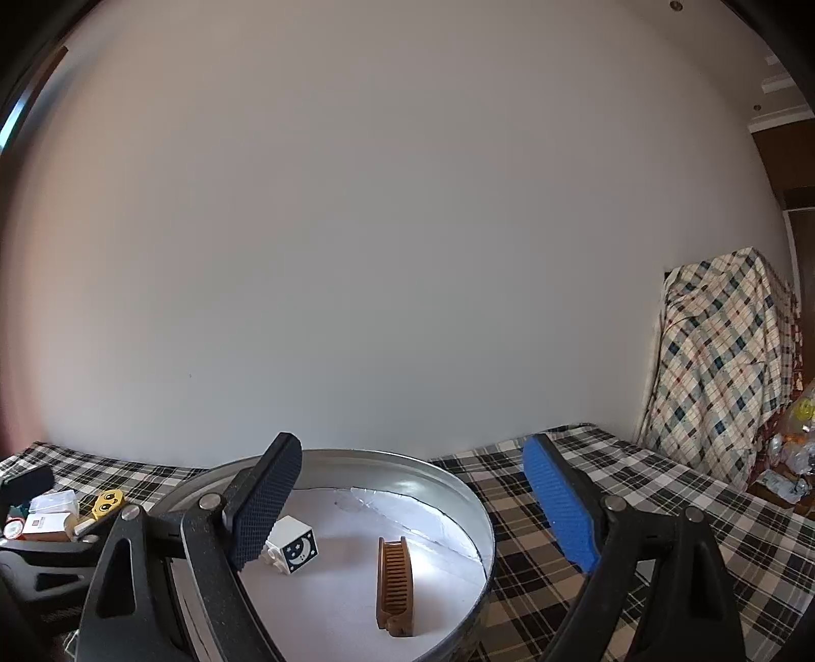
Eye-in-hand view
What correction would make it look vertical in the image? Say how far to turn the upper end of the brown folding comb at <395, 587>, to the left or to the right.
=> 0 degrees
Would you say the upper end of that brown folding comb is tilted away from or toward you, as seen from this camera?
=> Away
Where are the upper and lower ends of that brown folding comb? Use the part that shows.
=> <395, 536> and <395, 636>
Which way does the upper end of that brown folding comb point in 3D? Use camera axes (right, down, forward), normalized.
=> [-0.02, -0.02, 1.00]
